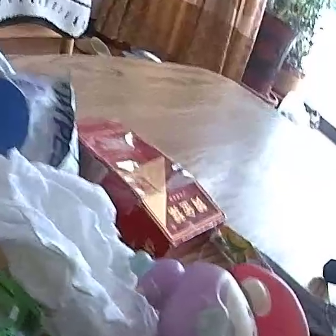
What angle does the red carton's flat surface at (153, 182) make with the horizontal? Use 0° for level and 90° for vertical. 2 degrees
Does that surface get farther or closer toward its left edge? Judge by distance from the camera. closer
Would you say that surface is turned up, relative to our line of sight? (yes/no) yes
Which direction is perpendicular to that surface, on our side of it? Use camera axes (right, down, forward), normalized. (0.45, -0.77, -0.45)
